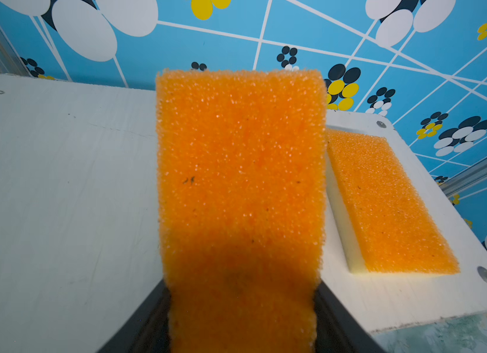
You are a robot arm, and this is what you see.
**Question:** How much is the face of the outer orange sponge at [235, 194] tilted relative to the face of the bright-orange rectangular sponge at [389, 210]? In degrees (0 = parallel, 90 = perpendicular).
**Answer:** 38°

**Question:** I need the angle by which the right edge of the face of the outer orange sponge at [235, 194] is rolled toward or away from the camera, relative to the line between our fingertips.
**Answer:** 2° away

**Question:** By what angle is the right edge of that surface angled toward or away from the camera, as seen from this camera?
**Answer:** 1° away

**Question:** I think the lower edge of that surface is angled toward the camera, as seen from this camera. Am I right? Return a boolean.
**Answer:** false

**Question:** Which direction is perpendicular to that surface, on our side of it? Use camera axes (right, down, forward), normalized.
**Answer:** (0.06, 0.07, -1.00)

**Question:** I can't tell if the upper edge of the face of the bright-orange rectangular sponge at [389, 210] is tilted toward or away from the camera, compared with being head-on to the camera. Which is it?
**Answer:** away

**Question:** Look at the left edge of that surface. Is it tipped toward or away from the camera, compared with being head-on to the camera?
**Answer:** toward

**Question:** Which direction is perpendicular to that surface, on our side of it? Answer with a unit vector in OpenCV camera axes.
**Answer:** (0.20, -0.54, -0.82)

